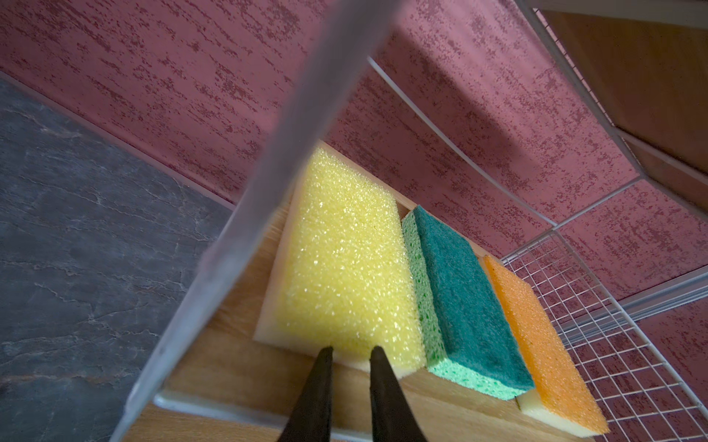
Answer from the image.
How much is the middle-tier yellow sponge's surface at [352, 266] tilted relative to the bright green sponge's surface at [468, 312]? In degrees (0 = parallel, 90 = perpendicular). 3°
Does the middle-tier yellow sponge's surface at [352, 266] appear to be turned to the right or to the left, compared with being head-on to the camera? to the right
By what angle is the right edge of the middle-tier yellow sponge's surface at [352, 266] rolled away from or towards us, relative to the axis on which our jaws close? away from us by 32°
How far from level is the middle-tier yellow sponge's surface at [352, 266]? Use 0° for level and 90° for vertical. 4°
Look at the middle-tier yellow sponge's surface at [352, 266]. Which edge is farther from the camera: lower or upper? the upper edge
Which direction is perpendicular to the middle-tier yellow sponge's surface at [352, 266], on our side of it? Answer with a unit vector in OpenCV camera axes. x=0.55, y=-0.59, z=-0.60
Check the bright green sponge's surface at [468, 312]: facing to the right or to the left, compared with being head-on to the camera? to the right
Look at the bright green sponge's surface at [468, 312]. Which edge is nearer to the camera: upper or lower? the lower edge
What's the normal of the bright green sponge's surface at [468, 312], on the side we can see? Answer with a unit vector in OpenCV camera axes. x=0.58, y=-0.60, z=-0.55
